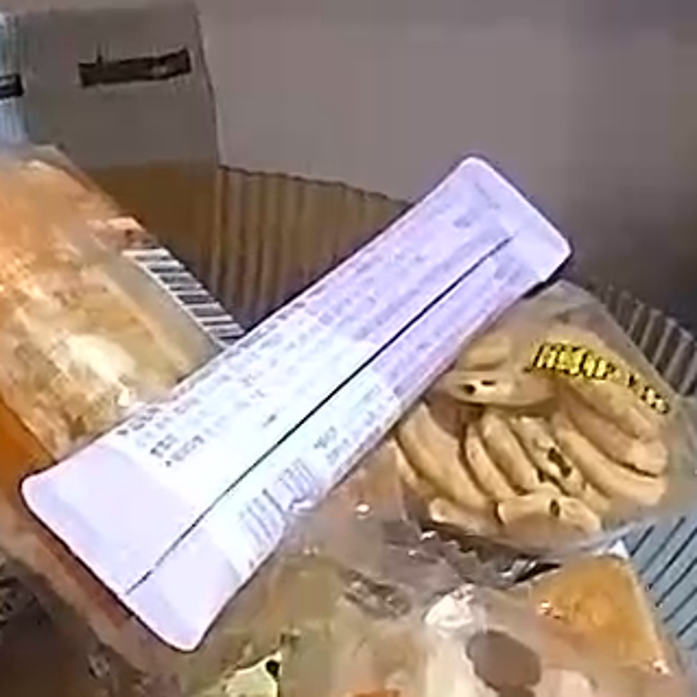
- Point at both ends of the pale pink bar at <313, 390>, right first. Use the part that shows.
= <526, 194> and <97, 587>
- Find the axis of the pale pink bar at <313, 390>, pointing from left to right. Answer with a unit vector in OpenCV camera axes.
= x=0.41, y=-0.37, z=0.83
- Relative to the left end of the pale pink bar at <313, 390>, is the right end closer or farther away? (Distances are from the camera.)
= Farther away.
